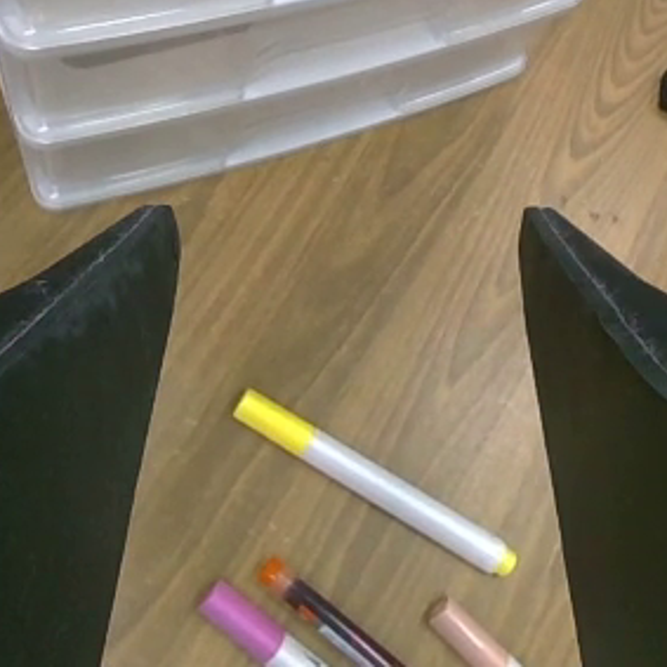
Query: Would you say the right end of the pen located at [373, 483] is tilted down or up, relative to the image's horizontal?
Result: down
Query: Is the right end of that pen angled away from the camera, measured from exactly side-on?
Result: yes
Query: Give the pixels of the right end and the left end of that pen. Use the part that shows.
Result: [513, 569] and [240, 401]
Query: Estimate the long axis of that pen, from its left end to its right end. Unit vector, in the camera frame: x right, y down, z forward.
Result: x=0.85, y=0.52, z=0.08
